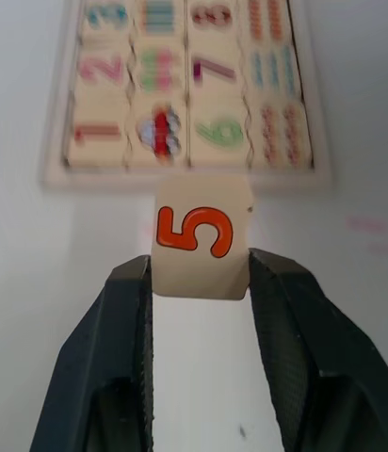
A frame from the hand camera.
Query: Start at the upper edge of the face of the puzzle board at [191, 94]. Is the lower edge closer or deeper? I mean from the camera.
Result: closer
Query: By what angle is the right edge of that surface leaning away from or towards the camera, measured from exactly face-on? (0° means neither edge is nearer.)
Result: 5 degrees away from the camera
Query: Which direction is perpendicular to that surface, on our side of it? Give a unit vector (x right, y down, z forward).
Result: [0.09, -0.33, -0.94]
